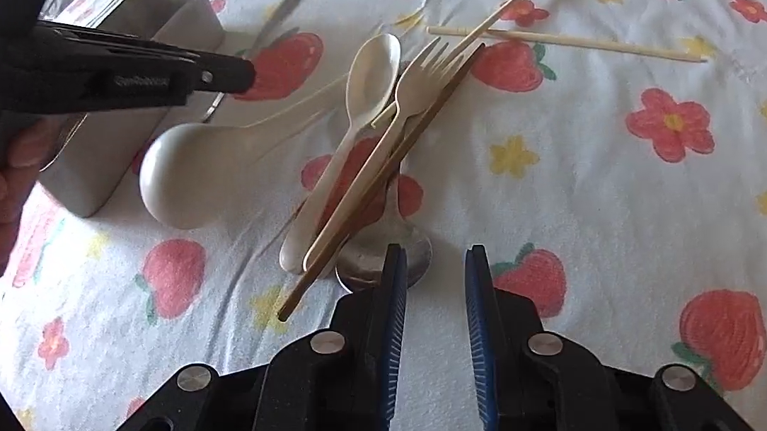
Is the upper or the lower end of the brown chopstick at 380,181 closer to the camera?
The lower end
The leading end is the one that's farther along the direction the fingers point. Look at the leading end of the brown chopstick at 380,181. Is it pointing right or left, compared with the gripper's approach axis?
Right
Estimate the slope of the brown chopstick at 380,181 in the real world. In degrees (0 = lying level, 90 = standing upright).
3°
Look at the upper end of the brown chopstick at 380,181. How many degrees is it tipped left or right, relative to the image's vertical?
36° right
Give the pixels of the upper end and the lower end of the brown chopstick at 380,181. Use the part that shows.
483,43 and 280,320
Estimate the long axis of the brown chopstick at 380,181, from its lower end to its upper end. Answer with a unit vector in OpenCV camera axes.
x=0.52, y=-0.76, z=0.39
